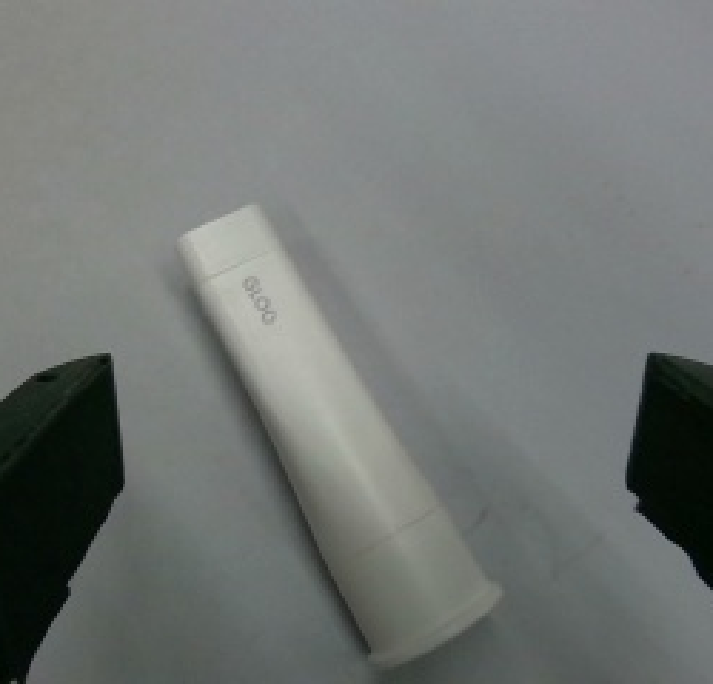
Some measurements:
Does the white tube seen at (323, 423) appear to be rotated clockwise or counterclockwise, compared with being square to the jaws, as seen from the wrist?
CCW.
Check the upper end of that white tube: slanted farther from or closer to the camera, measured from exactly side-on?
Farther.
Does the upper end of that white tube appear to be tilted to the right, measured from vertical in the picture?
No.
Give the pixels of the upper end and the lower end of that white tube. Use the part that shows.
(216, 218) and (439, 645)
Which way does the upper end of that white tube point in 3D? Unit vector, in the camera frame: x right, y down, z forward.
[-0.47, -0.85, 0.23]
